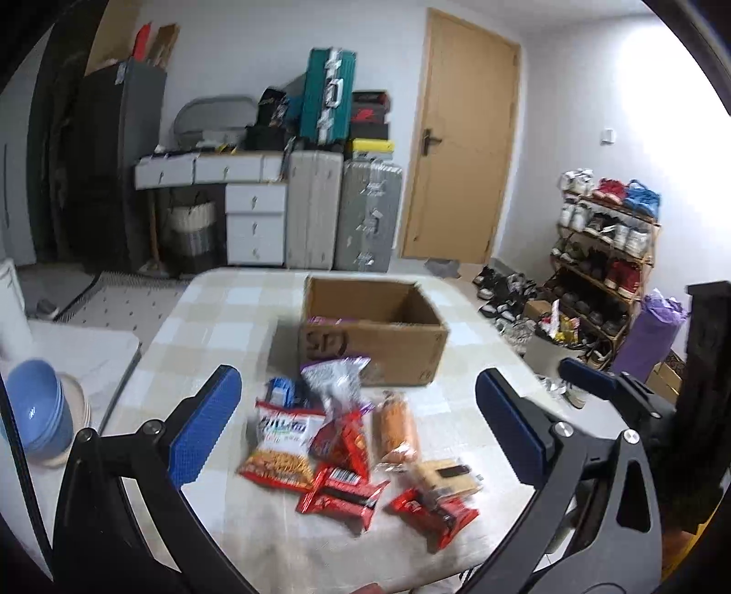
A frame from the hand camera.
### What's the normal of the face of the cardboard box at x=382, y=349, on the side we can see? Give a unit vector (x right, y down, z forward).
x=0.07, y=0.41, z=-0.91

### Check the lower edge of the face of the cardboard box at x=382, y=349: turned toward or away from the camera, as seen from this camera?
away

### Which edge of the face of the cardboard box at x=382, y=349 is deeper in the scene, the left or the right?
right

